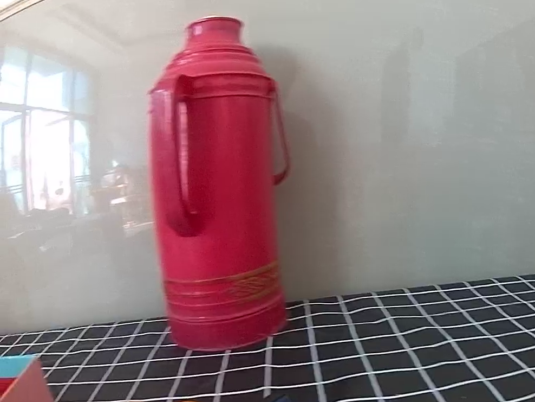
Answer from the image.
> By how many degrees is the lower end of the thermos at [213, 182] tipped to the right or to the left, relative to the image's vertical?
1 deg right.
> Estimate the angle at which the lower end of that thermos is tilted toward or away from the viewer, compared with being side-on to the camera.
3 deg away.
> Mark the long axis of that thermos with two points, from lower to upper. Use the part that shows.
[229, 349] and [223, 16]
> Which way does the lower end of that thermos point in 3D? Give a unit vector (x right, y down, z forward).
(0.04, 0.99, 0.10)
